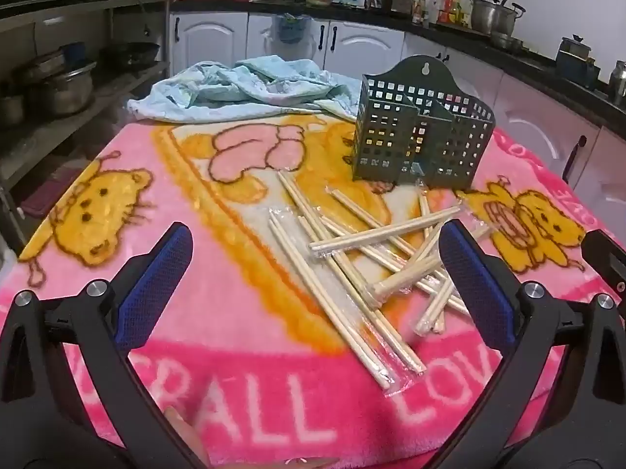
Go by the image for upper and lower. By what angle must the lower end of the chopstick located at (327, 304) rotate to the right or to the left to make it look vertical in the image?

turn it 36° to the left

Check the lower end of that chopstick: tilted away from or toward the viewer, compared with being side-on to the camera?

toward the viewer

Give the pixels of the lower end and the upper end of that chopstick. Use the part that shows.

(390, 386) and (268, 215)

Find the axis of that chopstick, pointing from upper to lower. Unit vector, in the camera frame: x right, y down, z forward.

(0.48, 0.63, -0.61)

